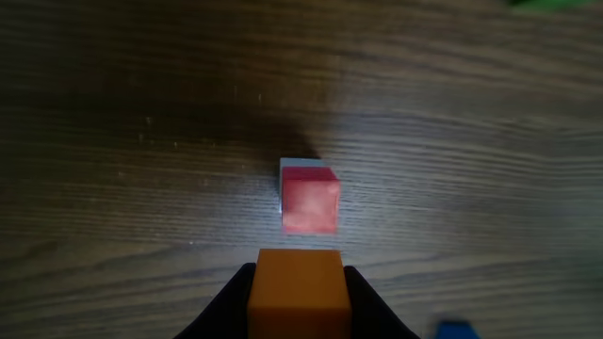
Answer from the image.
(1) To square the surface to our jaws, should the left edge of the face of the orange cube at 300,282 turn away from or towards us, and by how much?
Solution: turn it 1° away from us
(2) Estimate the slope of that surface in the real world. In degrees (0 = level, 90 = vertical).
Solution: 81°
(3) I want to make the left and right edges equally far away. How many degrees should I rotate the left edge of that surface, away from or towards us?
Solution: turn it 1° away from us
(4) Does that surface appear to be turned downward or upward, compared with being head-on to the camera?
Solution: up
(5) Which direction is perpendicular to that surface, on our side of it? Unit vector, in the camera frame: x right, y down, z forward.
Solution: x=0.01, y=-0.92, z=-0.39
